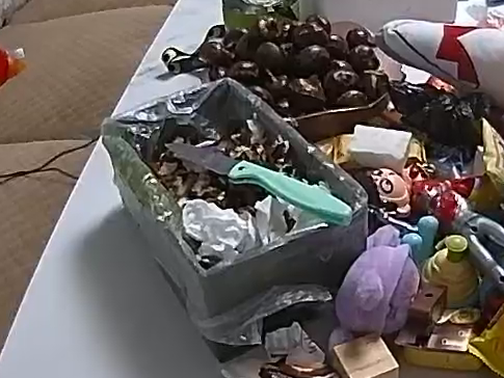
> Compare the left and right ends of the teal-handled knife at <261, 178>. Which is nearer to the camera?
Right.
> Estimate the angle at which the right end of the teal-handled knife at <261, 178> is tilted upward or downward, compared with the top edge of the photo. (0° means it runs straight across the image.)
Down by 21°.
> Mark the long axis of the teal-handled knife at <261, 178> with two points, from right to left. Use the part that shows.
<353, 214> and <169, 143>
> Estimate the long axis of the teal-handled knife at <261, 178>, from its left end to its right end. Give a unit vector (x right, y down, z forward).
x=0.69, y=0.28, z=-0.67
